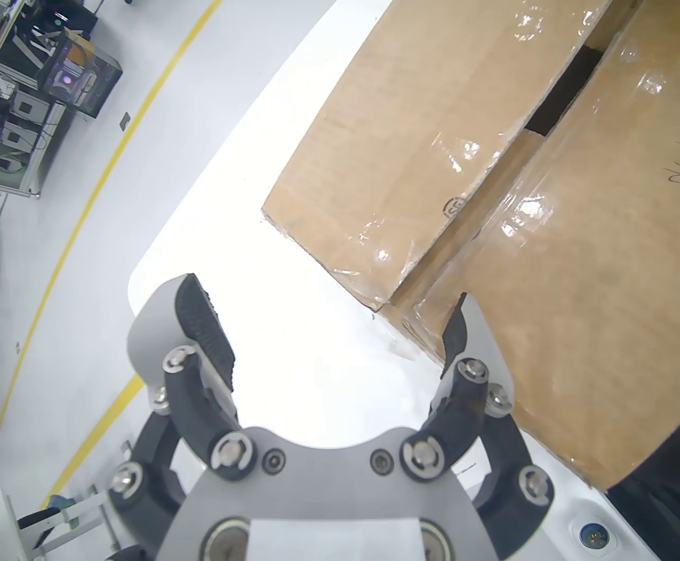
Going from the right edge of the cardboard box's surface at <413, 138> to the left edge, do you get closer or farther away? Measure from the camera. farther away
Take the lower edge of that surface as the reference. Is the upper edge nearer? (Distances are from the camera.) no
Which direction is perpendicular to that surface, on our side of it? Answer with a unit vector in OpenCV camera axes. [-0.38, -0.08, -0.92]
